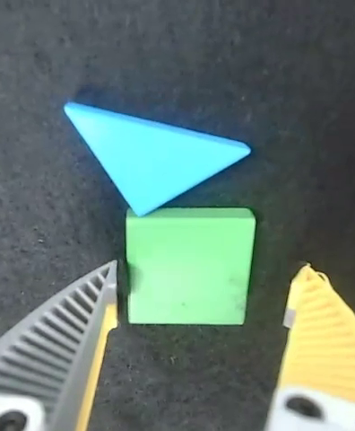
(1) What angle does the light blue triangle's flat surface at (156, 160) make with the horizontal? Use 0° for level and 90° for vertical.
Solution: 5 degrees
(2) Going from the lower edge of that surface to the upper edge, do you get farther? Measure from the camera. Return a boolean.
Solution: false
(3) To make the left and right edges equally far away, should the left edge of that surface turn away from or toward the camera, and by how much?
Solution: turn it 1 degree away from the camera
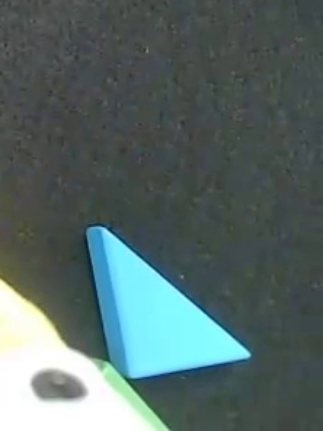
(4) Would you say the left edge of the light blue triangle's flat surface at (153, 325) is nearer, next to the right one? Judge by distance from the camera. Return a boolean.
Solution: true
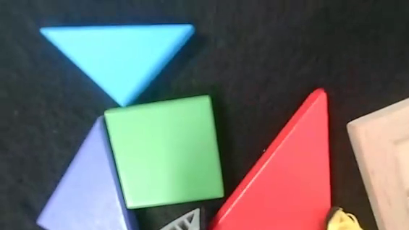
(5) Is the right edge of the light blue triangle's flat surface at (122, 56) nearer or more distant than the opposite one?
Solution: nearer
